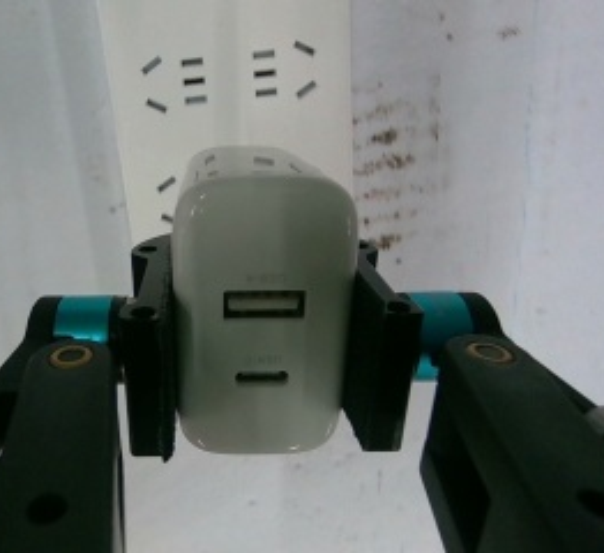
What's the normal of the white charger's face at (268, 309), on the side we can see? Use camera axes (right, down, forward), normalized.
[0.20, 0.28, -0.94]
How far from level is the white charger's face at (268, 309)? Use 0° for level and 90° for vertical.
2 degrees
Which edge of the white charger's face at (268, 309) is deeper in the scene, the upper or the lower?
lower
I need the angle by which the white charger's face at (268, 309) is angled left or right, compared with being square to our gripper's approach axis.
0 degrees
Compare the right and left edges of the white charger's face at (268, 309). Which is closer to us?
left
